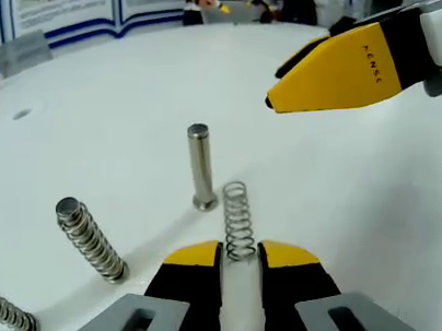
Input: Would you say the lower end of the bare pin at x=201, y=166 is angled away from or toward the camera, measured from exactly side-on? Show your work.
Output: Ends: lower x=206, y=210; upper x=197, y=123
Axis, upper to lower (right, down, forward): x=0.02, y=0.75, z=0.67
Result: away
